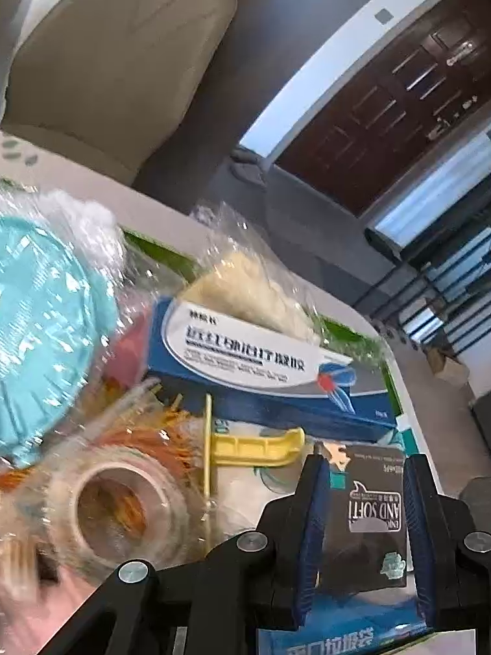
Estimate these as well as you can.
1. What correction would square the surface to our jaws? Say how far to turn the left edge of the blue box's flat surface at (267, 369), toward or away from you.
Turn it 38 degrees away from me
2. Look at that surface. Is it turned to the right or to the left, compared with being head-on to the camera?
Right
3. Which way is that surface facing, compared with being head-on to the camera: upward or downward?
Up
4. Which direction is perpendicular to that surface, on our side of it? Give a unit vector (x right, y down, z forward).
[0.46, -0.61, -0.65]
